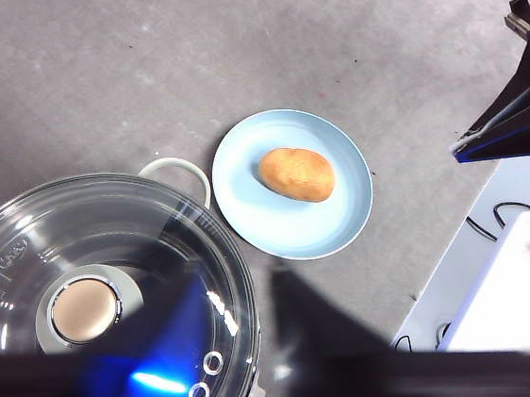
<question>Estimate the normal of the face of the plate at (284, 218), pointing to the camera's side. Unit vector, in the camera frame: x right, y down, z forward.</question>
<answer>[0.19, -0.36, -0.91]</answer>
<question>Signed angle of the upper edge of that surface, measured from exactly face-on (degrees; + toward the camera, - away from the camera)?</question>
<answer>-19</answer>
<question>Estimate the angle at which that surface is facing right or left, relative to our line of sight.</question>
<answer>14 degrees right</answer>
